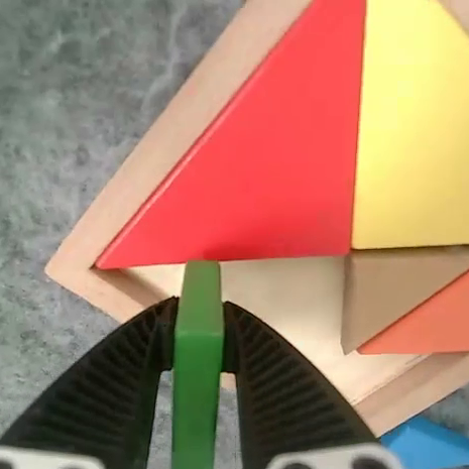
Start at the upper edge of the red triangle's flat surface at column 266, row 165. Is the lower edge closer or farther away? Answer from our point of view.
farther away
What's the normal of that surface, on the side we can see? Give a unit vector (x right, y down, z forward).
[-0.03, 0.47, -0.88]
